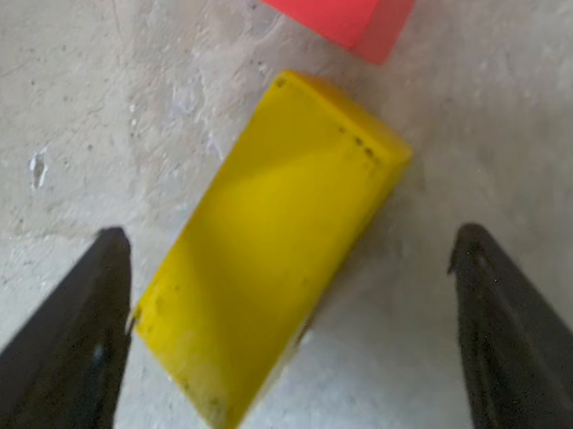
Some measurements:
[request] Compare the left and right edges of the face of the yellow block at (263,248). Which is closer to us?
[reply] the right edge
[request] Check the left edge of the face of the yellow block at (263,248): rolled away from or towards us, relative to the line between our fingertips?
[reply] away from us
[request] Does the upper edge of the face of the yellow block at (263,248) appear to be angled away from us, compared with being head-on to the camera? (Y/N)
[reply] N
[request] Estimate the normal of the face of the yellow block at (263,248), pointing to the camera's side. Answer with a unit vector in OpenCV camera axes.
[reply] x=-0.35, y=0.15, z=-0.92
